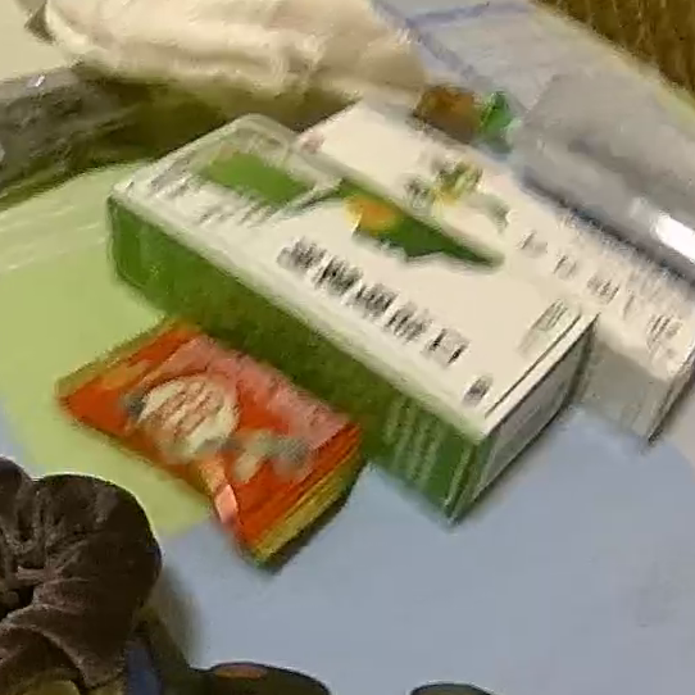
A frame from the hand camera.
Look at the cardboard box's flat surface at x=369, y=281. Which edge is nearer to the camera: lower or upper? lower
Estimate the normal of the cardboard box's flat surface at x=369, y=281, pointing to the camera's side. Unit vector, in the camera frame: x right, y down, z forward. (0.15, -0.71, -0.68)
